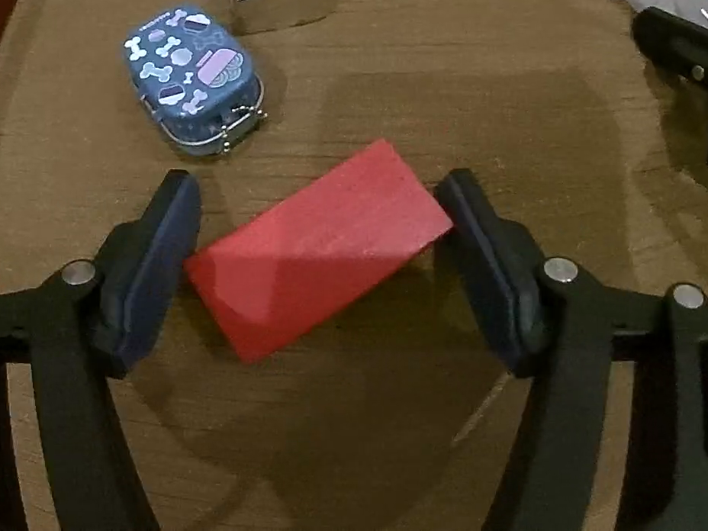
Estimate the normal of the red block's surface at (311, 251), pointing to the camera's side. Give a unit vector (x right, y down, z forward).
x=0.03, y=-0.09, z=-1.00
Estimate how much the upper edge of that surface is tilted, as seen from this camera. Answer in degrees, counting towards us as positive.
-7
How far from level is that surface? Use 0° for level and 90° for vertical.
2 deg.
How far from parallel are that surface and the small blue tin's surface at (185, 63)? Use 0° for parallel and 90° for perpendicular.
5 deg.
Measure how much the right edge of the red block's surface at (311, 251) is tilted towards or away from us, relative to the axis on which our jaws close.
Towards by 3 deg.
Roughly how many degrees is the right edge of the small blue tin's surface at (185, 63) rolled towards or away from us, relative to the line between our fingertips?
Towards by 1 deg.
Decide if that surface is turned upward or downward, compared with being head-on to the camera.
Up.
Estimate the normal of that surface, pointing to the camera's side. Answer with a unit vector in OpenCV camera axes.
x=0.06, y=-0.18, z=-0.98
